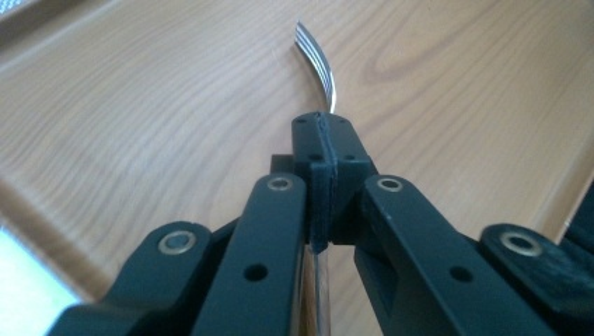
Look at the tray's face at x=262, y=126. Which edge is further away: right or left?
Right

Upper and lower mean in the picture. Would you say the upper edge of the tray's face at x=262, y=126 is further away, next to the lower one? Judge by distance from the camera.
Yes

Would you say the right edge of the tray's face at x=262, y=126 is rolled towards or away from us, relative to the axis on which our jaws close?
Away

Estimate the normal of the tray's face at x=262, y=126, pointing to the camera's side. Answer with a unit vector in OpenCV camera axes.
(0.25, -0.17, -0.95)

